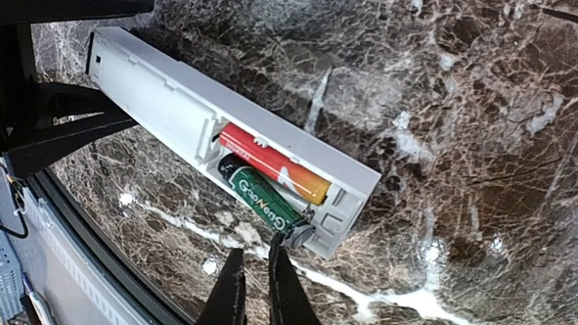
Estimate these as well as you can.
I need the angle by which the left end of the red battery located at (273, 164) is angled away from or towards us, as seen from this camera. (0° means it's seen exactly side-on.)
away by 21 degrees
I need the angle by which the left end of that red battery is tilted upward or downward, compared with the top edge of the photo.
up by 33 degrees
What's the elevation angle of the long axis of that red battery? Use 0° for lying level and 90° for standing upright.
2 degrees
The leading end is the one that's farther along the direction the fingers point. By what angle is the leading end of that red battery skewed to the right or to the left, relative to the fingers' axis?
left by 51 degrees
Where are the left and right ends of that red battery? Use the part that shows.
(222, 130) and (326, 197)
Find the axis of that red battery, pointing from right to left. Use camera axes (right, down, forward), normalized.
[-0.81, -0.51, 0.31]
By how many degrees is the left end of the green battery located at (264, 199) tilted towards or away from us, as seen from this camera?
away by 29 degrees
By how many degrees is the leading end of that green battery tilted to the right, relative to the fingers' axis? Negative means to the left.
-38
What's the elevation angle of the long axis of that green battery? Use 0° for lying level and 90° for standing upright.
15 degrees
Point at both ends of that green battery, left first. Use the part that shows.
(223, 158) and (306, 240)
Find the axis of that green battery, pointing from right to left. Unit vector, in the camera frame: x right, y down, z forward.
[-0.67, -0.56, 0.49]
